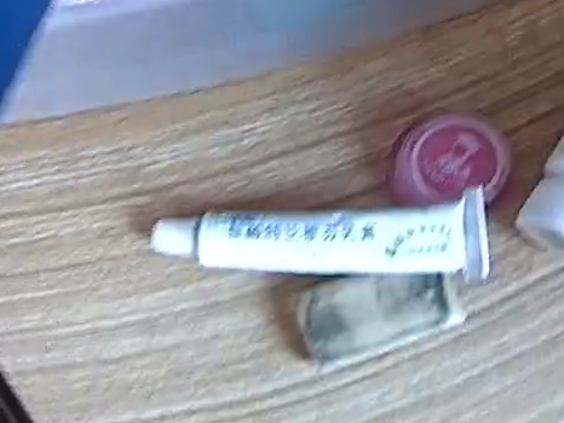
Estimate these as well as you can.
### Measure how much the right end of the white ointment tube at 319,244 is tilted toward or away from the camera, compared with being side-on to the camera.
toward by 7 degrees

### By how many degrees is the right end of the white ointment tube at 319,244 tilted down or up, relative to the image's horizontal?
0 degrees

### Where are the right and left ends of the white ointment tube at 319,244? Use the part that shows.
487,234 and 151,236

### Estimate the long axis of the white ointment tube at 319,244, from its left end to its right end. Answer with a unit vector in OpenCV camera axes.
x=0.99, y=0.00, z=-0.16

